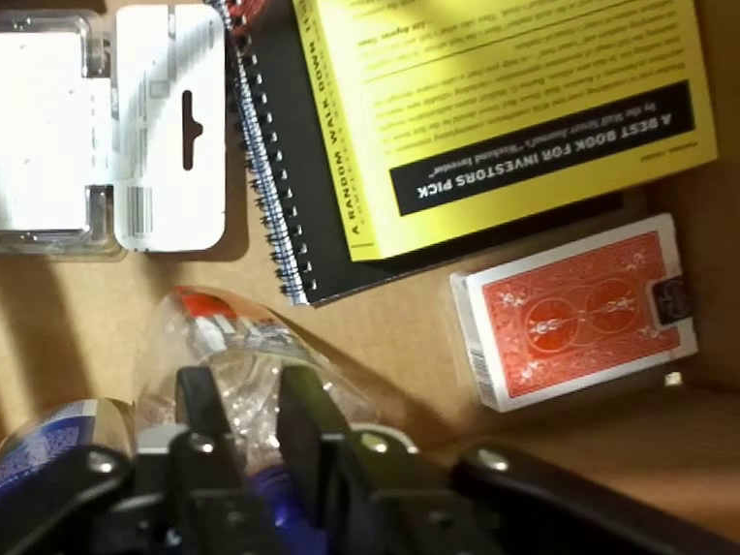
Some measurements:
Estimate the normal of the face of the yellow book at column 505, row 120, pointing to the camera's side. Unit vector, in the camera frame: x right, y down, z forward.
(0.31, 0.03, -0.95)

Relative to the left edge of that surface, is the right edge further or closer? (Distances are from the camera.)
Further.

